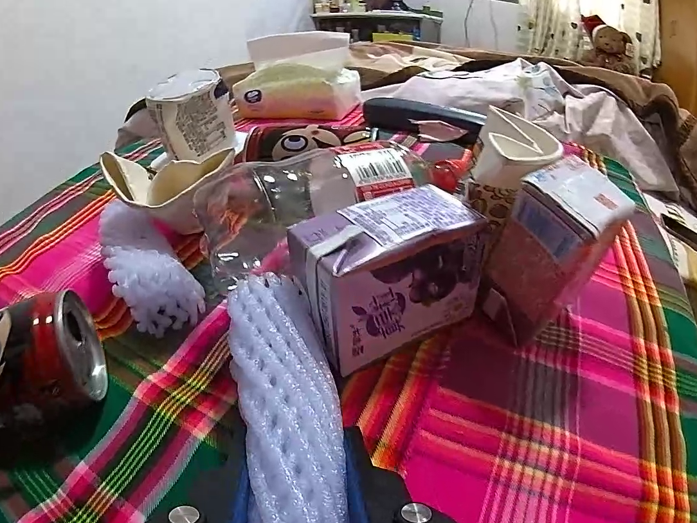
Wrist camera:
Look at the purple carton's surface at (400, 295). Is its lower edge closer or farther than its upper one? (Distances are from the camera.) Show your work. Normal (right, down, forward): [0.49, 0.44, -0.75]
Result: farther
